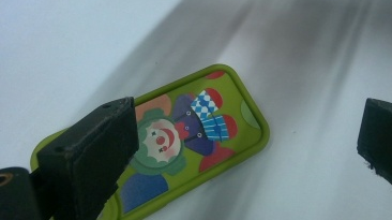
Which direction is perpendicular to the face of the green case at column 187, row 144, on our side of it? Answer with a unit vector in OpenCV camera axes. (-0.04, -0.33, -0.94)
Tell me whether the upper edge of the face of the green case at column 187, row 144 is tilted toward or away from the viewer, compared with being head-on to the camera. Away
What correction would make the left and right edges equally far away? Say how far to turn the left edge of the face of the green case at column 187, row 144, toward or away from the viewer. Turn it 4 degrees toward the viewer
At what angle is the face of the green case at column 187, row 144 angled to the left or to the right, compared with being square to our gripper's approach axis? 7 degrees right
